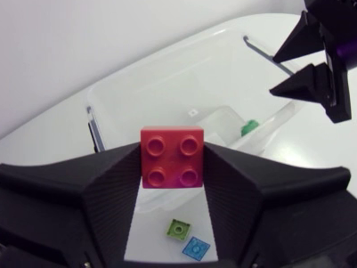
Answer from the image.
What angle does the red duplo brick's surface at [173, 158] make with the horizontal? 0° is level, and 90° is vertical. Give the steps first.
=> Normal (right, down, forward): [0.08, 0.11, -0.99]
Up: [-0.11, -0.53, -0.84]
Result: 40°
